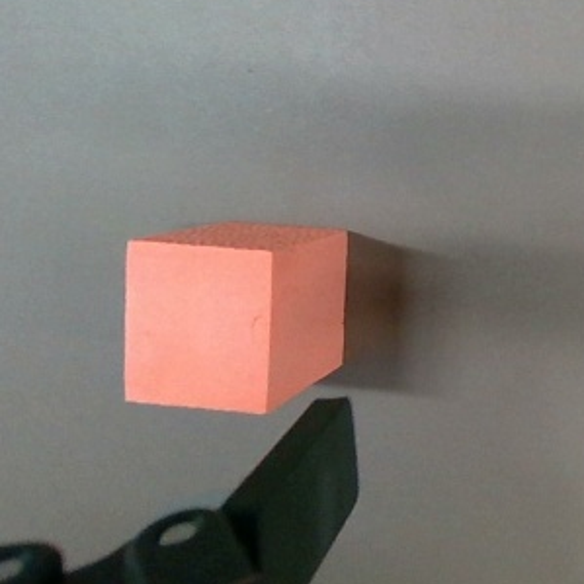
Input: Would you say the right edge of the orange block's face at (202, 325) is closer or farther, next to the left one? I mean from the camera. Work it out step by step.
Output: Normal (right, down, forward): (-0.48, 0.20, -0.86)
Result: Closer
